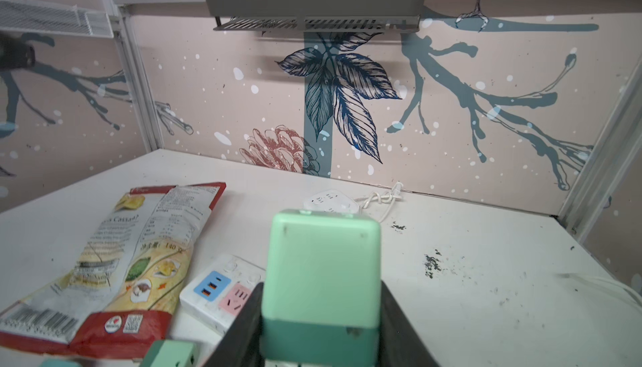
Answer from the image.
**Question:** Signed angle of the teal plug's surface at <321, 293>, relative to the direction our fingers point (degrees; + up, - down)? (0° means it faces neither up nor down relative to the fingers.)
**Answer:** 35

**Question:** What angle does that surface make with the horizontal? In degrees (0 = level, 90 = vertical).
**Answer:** 57 degrees.

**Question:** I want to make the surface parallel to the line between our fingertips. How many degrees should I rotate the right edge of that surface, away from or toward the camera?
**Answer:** Turn it 3 degrees away from the camera.

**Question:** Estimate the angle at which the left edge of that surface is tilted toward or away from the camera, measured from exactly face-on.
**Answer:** 2 degrees away.

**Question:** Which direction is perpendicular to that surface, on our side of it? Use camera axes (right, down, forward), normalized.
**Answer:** x=-0.04, y=-0.06, z=-1.00

